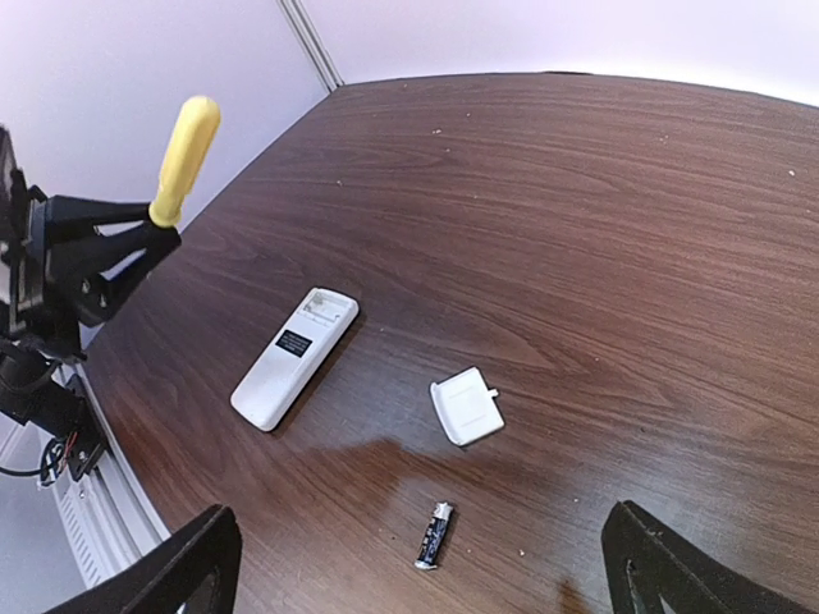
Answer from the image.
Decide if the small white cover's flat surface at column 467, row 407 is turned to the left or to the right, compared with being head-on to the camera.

Left

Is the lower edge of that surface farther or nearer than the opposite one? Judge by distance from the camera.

Nearer

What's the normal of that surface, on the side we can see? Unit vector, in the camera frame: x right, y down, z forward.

(-0.32, -0.61, -0.73)

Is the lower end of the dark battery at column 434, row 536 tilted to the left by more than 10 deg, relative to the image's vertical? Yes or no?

Yes

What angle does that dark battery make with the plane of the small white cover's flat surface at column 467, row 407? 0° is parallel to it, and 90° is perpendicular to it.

1 deg

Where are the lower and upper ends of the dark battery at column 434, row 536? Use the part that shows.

column 422, row 569 and column 446, row 503

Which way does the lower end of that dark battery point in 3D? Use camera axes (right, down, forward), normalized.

(-0.33, 0.80, -0.50)

